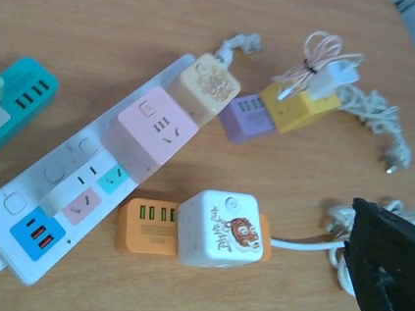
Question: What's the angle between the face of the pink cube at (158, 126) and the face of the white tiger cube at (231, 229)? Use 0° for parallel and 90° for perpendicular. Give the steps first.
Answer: Normal (right, down, forward): (0.47, -0.33, -0.82)
Other normal: (0.45, -0.34, -0.82)
Result: 1 degree

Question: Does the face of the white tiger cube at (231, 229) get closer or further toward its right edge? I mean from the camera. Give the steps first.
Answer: Normal (right, down, forward): (0.45, -0.34, -0.82)
Result: Further

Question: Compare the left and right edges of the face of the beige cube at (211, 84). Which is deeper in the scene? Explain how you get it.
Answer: Normal (right, down, forward): (0.48, -0.31, -0.82)
Result: The right edge

